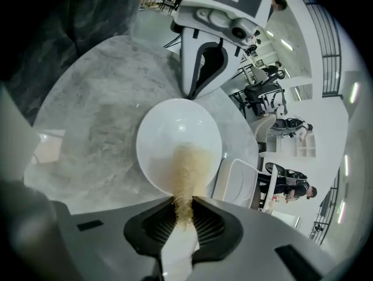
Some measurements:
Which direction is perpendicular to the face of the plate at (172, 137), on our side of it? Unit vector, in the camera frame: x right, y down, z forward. (0.51, -0.09, -0.85)
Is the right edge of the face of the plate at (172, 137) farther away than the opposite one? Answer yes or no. Yes
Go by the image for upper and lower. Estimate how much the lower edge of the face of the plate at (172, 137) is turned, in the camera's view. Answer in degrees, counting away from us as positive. -8
